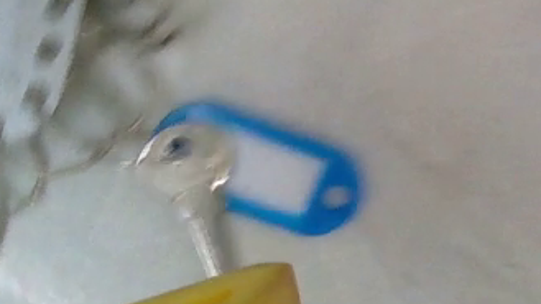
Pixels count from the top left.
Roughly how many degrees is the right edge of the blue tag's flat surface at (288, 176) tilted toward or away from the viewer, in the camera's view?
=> 1° toward
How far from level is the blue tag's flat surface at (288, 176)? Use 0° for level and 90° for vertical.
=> 0°
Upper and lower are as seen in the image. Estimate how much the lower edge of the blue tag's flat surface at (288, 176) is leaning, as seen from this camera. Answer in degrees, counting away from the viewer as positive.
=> 13
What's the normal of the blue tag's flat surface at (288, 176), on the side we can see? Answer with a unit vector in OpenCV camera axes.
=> [-0.05, 0.18, -0.98]
